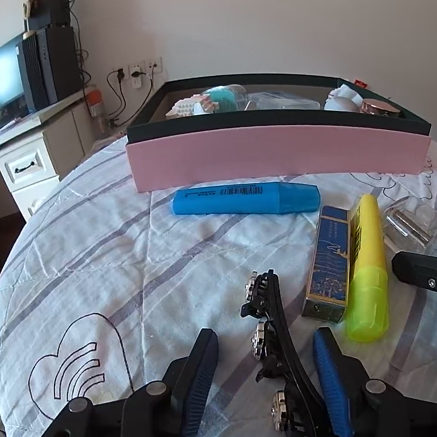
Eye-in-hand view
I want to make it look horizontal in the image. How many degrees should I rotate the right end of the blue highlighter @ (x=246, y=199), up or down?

turn it 2 degrees down

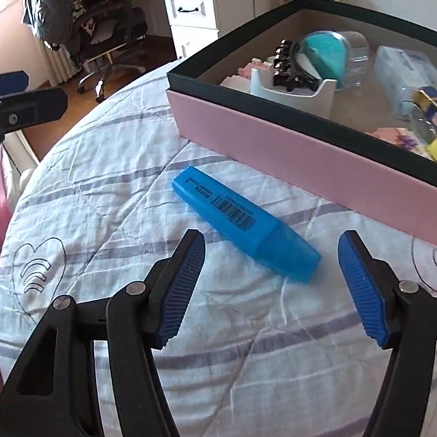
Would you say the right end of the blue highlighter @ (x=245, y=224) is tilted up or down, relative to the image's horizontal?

down

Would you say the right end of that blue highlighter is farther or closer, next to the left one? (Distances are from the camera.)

closer

